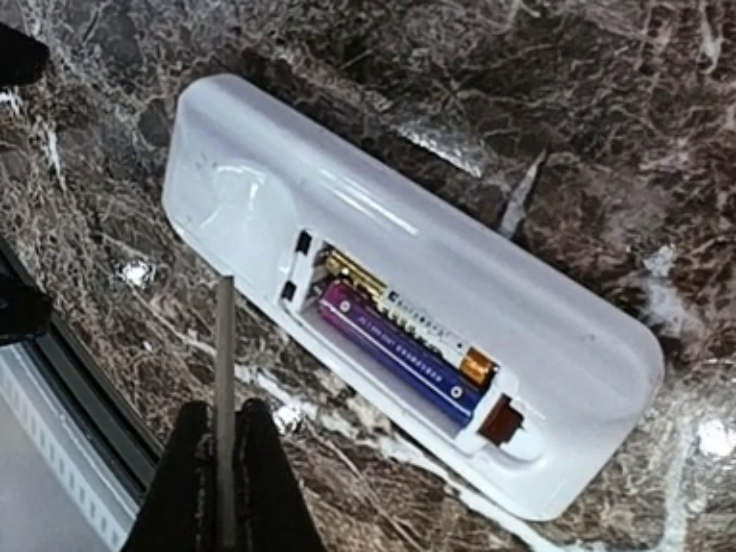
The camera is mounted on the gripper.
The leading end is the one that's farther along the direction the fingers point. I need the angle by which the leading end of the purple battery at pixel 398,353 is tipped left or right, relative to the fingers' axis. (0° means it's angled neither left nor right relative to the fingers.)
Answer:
39° left
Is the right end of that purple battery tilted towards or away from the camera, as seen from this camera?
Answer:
towards the camera
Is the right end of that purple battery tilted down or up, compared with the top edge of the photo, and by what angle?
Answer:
37° down
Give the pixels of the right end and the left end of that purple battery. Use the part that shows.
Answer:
476,412 and 321,293
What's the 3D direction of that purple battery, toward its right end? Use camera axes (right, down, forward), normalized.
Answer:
(0.74, 0.55, -0.39)
